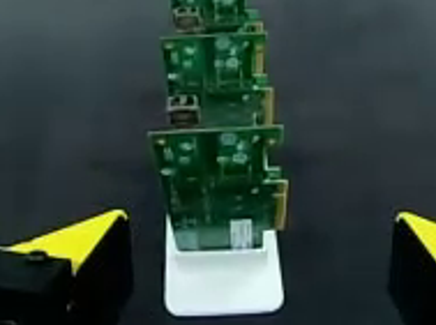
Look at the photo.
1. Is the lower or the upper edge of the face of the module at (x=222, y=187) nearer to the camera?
the upper edge
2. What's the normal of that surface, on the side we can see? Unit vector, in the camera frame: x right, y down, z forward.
(0.04, 0.77, -0.64)
